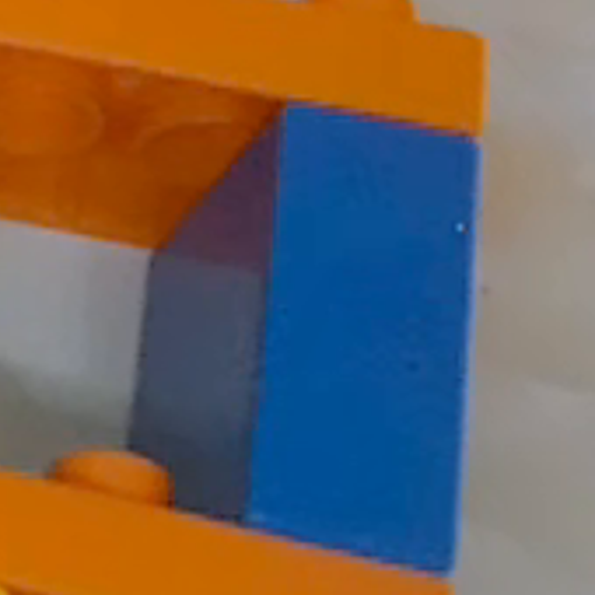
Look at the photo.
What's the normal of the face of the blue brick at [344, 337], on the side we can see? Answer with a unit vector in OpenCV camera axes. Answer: (0.34, -0.44, -0.83)
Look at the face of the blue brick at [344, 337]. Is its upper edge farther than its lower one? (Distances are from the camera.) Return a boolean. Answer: True
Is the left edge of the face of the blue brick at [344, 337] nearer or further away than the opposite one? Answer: Nearer
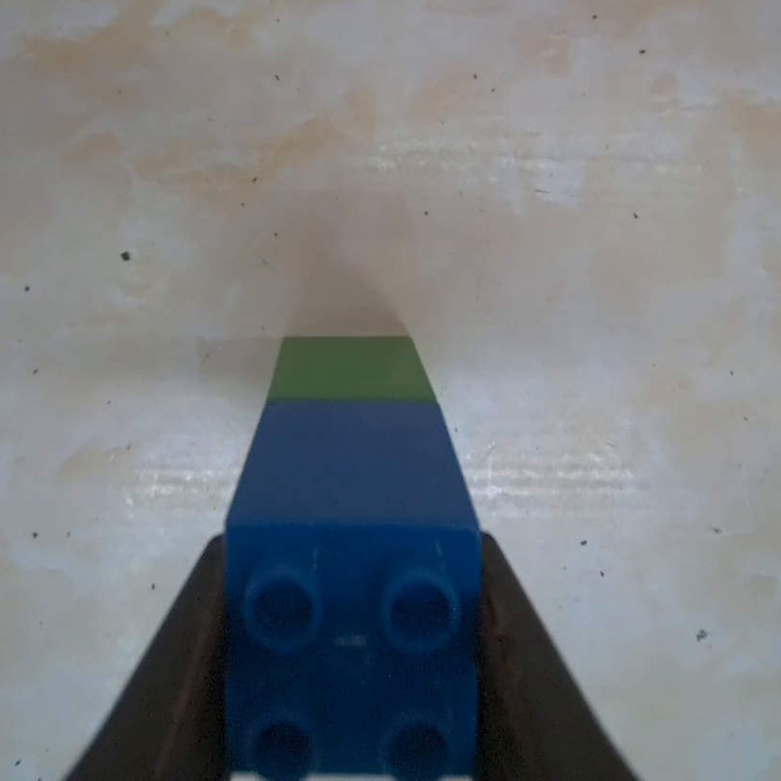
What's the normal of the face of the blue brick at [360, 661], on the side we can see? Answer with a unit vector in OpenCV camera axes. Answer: (0.05, 0.22, -0.97)
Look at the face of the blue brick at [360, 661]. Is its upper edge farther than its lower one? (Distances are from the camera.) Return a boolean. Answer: False
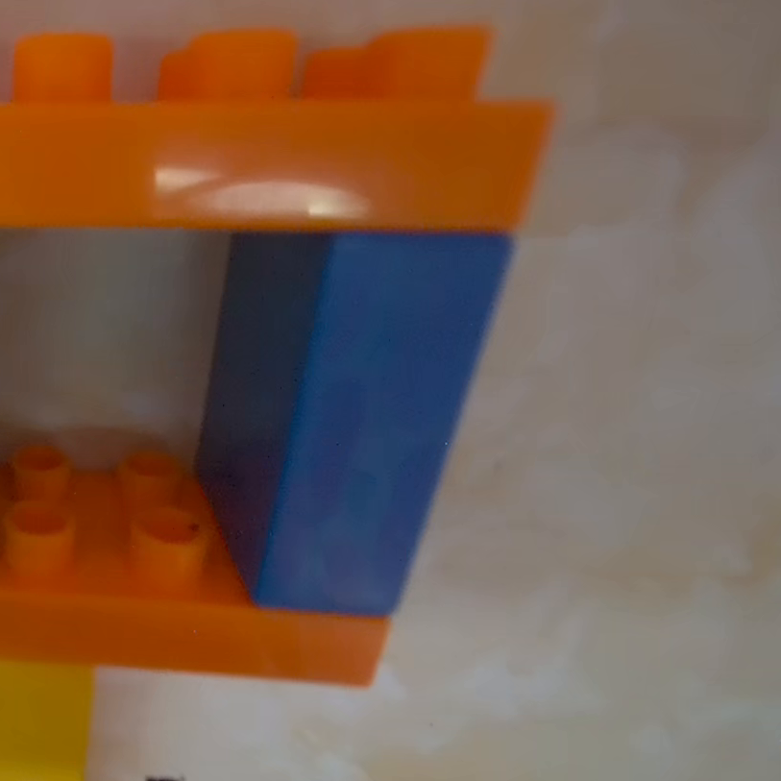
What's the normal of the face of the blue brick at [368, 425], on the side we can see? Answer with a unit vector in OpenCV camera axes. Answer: (0.41, 0.32, -0.85)
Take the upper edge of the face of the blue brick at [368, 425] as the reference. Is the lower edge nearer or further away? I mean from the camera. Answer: Further away
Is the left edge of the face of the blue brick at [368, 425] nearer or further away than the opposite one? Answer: Nearer
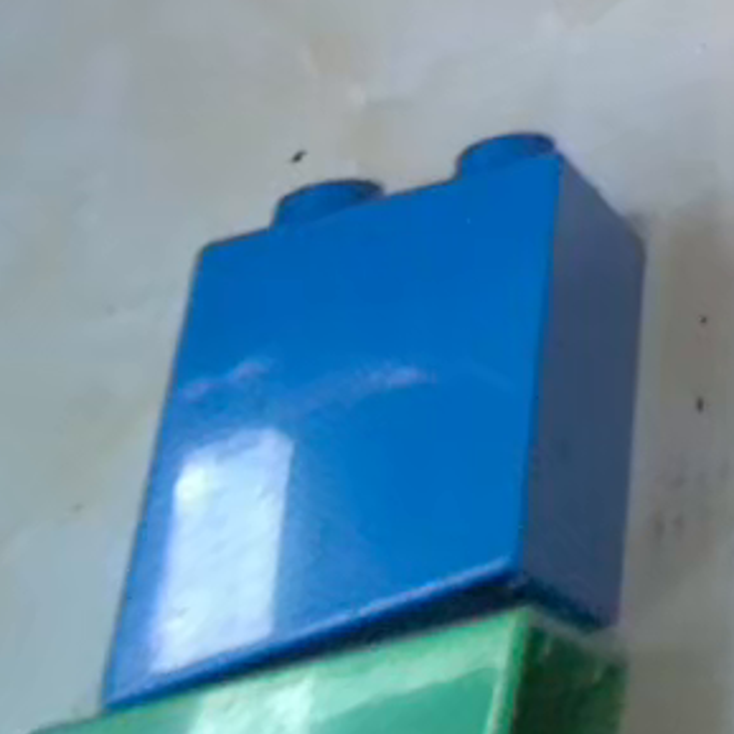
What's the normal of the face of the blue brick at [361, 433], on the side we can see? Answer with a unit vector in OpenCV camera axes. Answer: (-0.39, -0.30, -0.87)
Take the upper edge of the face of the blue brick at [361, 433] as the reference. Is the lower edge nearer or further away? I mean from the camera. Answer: Nearer
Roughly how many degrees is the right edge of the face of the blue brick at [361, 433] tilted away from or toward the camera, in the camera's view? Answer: 24 deg toward
